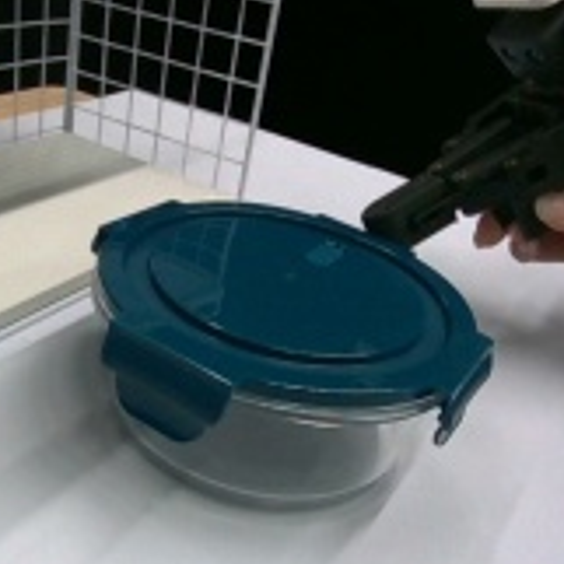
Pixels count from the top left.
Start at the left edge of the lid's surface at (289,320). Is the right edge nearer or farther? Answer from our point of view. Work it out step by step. Normal (right, down, forward): [0.23, -0.86, -0.45]
Result: Farther.
